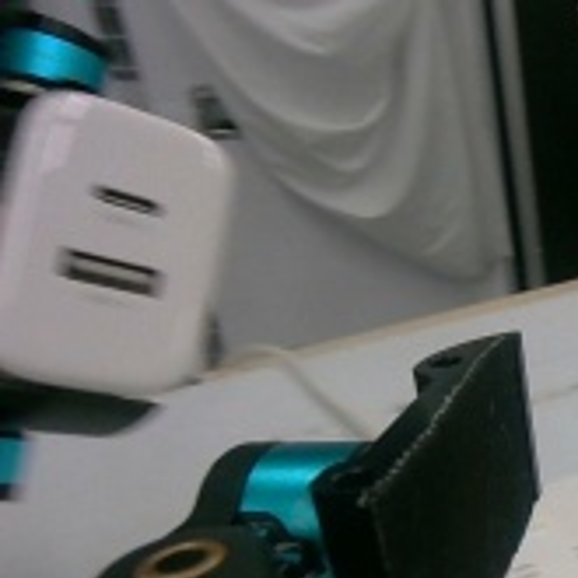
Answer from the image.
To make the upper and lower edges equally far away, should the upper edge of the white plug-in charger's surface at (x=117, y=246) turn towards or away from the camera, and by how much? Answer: turn it towards the camera by 11 degrees
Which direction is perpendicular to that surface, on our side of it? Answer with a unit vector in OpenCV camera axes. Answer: [0.14, -0.15, -0.98]
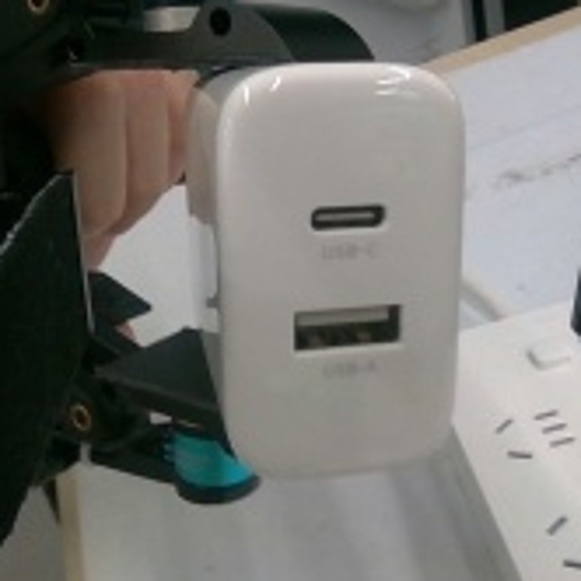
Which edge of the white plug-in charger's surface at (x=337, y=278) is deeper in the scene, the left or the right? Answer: the right edge
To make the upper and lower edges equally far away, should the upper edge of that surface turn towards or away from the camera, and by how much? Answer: turn it away from the camera by 20 degrees
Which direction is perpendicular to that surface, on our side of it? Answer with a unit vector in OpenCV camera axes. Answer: [0.11, 0.34, -0.93]
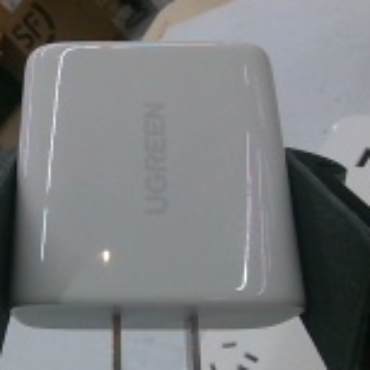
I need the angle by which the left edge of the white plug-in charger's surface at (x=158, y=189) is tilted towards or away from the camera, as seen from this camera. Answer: towards the camera by 5 degrees
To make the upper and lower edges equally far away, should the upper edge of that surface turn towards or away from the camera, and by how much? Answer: turn it towards the camera by 25 degrees
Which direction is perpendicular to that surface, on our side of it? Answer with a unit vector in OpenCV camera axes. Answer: [0.13, -0.44, -0.89]
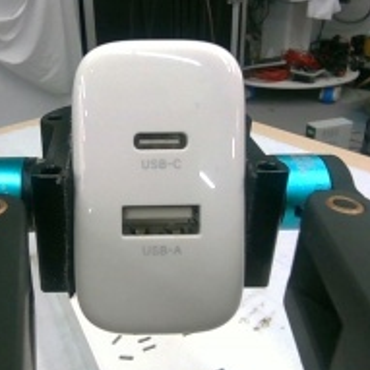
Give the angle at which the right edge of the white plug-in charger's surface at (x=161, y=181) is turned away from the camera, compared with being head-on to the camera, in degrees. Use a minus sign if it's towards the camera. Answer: 6
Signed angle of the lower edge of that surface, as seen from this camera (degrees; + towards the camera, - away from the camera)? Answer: -4
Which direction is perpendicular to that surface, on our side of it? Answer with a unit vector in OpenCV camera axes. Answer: [0.16, 0.07, -0.98]
